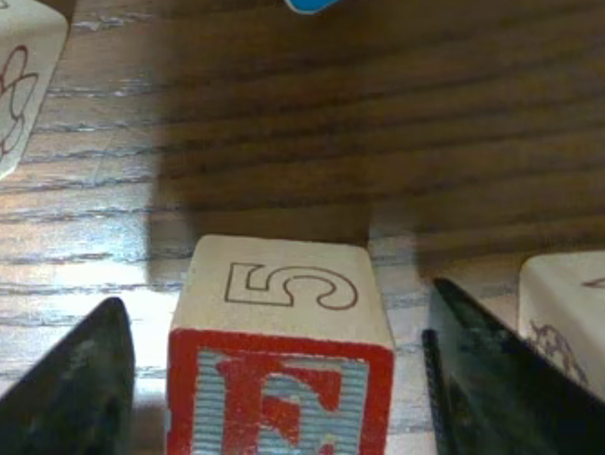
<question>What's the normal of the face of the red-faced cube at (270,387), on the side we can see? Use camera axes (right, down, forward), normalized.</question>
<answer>x=0.04, y=0.35, z=-0.94</answer>
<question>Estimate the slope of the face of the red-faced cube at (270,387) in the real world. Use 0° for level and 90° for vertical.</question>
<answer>2°.</answer>
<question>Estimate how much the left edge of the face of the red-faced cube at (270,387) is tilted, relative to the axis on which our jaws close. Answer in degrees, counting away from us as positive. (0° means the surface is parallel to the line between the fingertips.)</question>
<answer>1</answer>
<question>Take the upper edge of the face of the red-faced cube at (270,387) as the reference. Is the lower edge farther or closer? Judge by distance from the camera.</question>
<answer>Farther.</answer>
